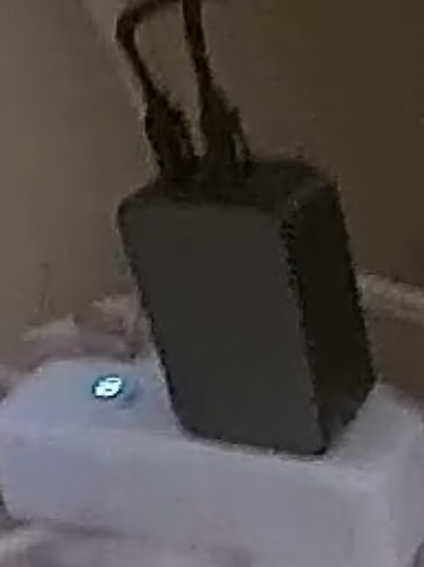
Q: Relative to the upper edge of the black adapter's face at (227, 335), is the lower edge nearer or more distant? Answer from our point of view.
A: More distant
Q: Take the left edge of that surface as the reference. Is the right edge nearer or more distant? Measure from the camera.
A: Nearer
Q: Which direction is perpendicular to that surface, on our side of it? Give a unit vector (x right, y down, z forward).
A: x=-0.32, y=0.44, z=-0.84
